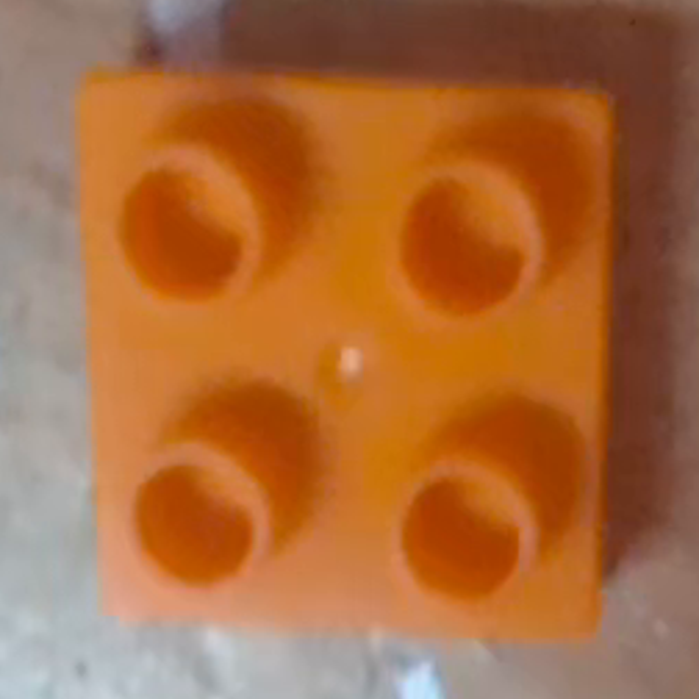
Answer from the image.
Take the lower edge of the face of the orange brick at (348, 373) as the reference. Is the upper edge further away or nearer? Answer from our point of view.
nearer

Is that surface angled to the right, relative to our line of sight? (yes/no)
no

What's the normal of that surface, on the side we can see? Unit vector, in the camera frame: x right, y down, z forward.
x=-0.17, y=0.13, z=-0.98

